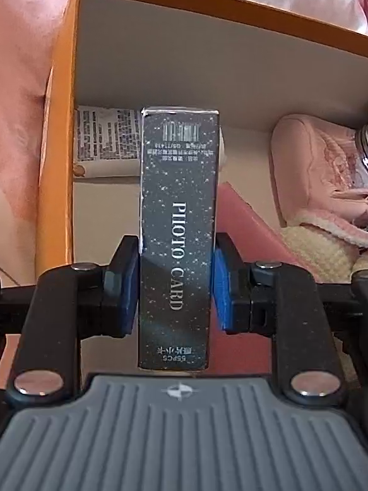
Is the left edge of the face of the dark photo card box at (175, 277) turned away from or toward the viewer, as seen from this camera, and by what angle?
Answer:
0°
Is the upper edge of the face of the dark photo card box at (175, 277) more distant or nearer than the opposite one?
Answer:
Nearer
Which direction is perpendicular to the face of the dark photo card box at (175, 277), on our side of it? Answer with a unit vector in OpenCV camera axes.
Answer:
x=0.01, y=0.22, z=-0.98
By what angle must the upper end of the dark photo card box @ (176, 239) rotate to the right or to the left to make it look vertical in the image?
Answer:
Turn it left by 2°
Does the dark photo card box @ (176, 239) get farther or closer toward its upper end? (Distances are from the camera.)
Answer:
Closer
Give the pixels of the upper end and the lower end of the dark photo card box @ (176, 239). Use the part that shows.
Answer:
(181, 107) and (172, 371)
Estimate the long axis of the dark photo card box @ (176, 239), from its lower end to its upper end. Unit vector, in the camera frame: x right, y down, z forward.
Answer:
x=0.03, y=-0.97, z=-0.23
